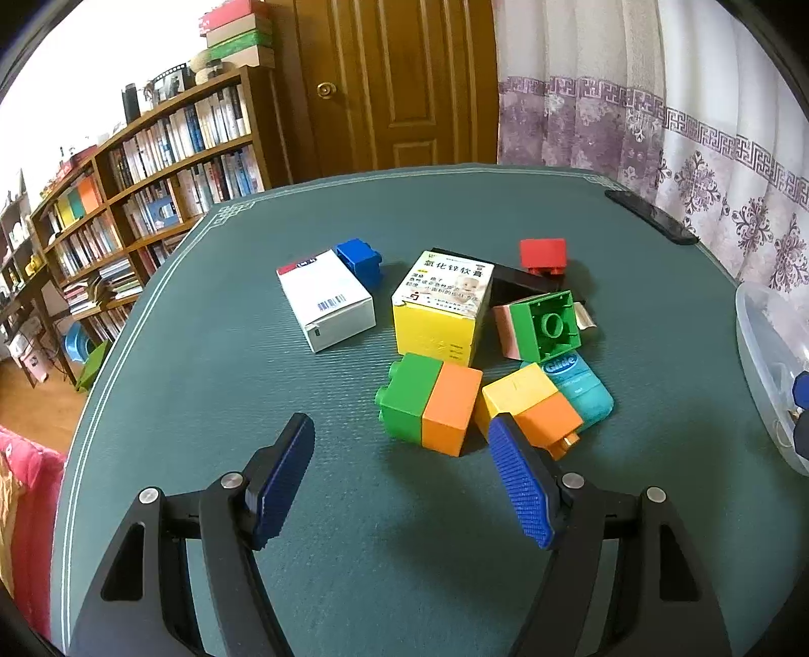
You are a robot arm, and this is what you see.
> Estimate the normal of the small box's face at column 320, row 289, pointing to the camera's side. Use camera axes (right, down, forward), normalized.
[-0.07, -0.70, -0.71]
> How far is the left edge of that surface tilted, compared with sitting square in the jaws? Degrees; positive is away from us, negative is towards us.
5
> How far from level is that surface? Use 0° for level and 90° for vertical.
1 degree
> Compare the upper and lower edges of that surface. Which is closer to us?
lower
